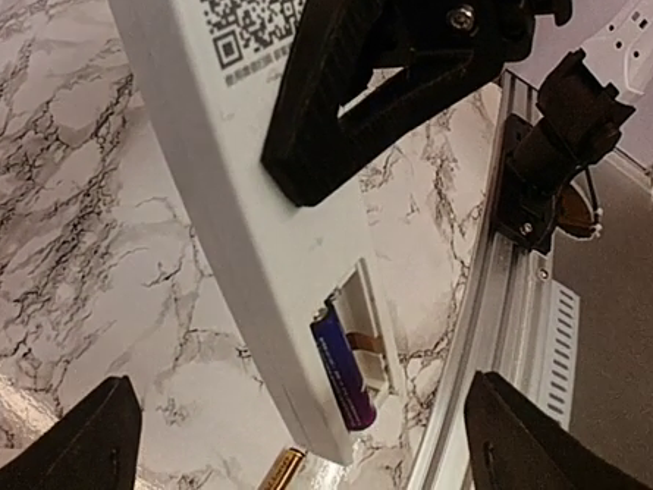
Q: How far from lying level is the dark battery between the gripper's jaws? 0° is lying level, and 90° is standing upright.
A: 48°
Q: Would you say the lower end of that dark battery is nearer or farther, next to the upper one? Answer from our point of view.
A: farther
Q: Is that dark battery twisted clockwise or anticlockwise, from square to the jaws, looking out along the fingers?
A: anticlockwise
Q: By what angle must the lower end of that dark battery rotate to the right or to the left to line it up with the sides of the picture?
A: turn it 21° left
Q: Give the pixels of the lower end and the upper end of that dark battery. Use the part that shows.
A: column 364, row 428 and column 317, row 305
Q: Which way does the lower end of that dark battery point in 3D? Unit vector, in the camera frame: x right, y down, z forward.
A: (0.26, 0.79, 0.56)
